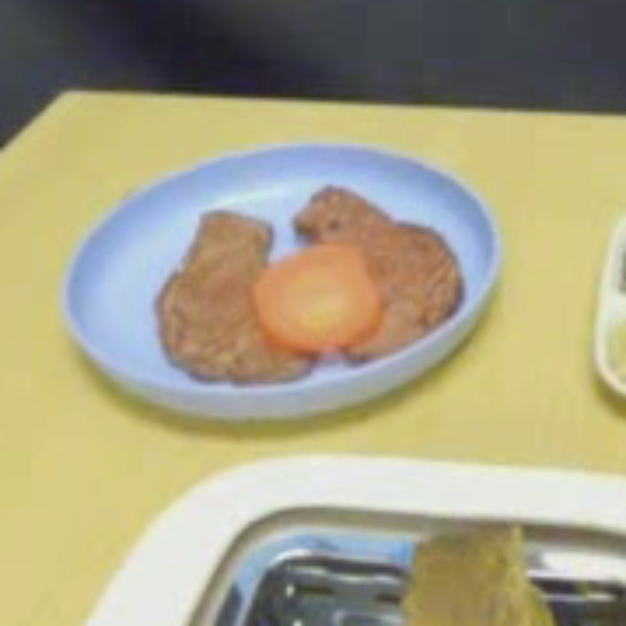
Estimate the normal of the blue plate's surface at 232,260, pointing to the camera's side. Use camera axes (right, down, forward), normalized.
[-0.14, -0.74, -0.66]
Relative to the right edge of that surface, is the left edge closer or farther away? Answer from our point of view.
Farther away
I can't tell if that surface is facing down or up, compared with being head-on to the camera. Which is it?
Up
